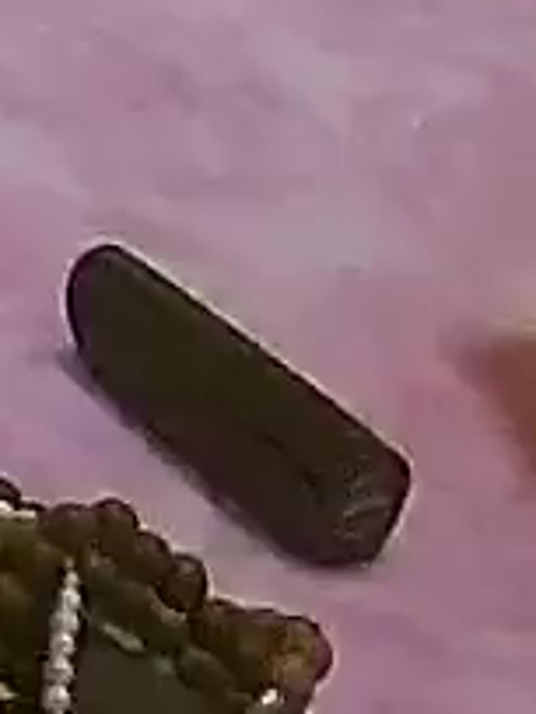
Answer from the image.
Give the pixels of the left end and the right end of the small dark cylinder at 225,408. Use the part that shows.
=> 63,272 and 384,548
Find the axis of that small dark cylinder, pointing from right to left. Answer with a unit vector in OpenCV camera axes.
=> x=-0.63, y=-0.51, z=0.59
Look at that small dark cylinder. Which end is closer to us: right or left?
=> right
